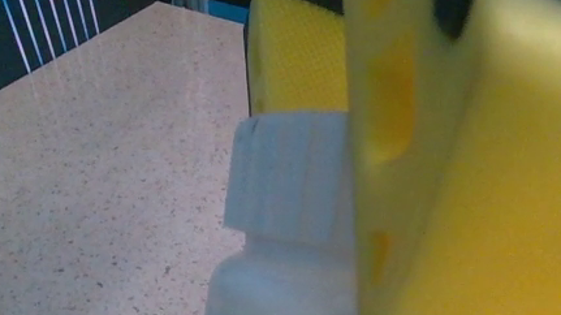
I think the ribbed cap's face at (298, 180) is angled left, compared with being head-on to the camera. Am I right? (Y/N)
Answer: Y
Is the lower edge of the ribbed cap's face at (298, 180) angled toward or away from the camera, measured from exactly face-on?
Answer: Toward.
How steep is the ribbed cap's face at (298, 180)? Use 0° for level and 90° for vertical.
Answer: 52 degrees.
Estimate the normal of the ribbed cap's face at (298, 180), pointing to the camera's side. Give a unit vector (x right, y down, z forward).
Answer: x=-0.50, y=-0.17, z=-0.85
